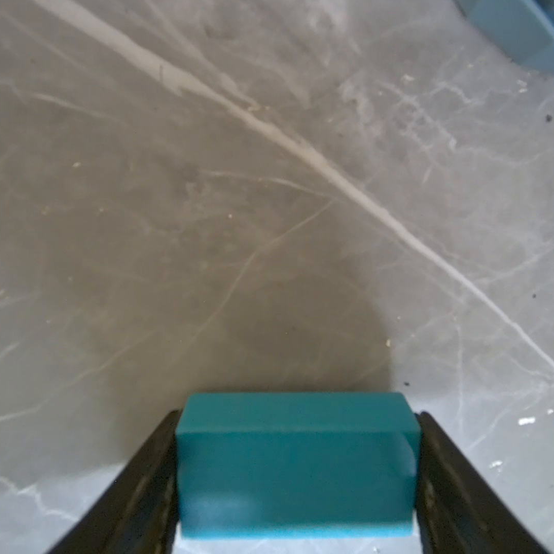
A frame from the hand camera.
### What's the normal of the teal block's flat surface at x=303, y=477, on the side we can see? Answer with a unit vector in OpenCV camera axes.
x=-0.02, y=0.19, z=-0.98

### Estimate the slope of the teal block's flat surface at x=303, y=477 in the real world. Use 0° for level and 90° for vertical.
9°.

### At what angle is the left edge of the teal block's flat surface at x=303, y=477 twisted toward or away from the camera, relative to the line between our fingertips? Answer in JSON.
{"direction": "toward", "degrees": 1}

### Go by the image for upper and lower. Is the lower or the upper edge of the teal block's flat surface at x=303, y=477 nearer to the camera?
The upper edge.

